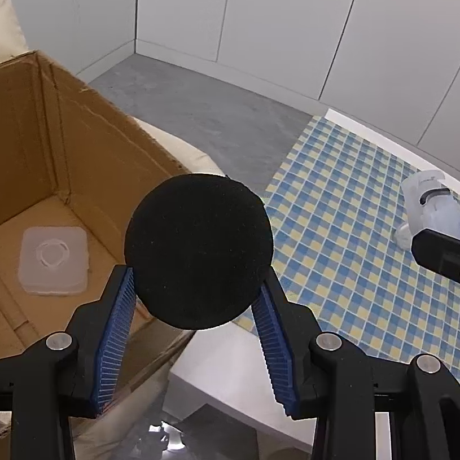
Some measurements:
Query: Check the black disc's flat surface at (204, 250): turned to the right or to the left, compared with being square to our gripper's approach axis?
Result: To the left.
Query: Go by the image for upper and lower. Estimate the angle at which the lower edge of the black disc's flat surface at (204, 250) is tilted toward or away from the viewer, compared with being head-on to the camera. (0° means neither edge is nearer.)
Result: 8° away from the viewer.
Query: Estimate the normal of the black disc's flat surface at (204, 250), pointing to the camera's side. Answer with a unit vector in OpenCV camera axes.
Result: [-0.02, 0.07, -1.00]
